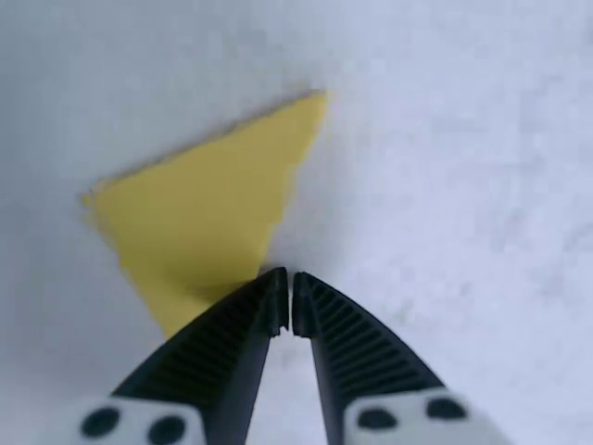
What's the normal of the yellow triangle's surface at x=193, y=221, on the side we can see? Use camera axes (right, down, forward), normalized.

[-0.05, 0.42, -0.91]

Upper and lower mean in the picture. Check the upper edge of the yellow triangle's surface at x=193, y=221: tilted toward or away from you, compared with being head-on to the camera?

Toward

